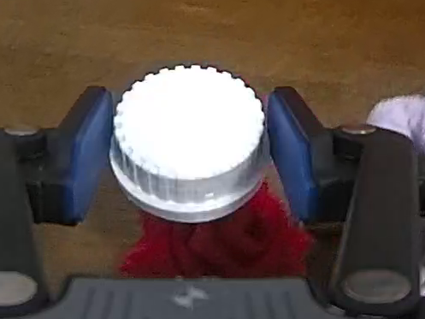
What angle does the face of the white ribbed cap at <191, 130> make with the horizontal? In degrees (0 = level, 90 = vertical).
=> 11°
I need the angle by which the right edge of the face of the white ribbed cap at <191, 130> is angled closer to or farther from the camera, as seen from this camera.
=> 1° closer to the camera
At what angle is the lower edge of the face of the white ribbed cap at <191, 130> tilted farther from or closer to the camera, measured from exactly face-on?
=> 36° closer to the camera
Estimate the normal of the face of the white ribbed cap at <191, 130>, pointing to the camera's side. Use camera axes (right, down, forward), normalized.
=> x=0.01, y=-0.55, z=-0.83
